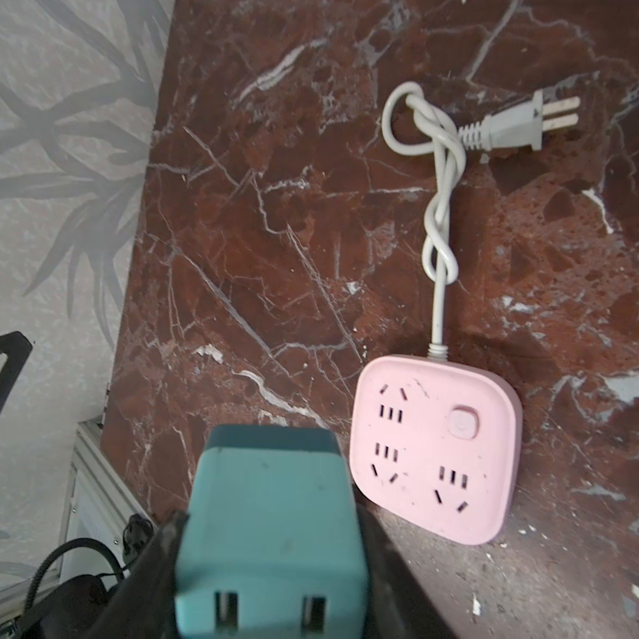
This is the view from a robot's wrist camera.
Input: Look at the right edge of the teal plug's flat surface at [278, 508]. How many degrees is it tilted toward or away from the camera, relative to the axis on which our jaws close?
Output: away by 2°
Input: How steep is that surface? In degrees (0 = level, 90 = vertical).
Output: 72°
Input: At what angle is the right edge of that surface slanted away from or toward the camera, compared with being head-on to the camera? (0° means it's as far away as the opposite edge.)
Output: away by 5°
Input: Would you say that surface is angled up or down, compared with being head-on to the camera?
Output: up
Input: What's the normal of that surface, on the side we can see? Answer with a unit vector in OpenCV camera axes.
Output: x=0.10, y=-0.92, z=-0.39
